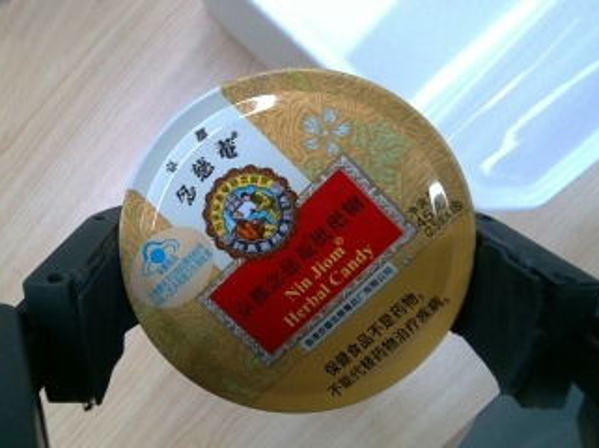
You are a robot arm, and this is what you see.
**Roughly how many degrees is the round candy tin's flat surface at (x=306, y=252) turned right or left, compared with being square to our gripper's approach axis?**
1 deg left

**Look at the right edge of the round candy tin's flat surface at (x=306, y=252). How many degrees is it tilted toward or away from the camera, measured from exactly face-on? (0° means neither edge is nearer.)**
7 deg away from the camera

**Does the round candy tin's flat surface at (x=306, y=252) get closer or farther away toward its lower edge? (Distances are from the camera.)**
farther away

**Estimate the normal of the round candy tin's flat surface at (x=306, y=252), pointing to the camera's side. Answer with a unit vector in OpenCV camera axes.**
[0.11, 0.16, -0.98]

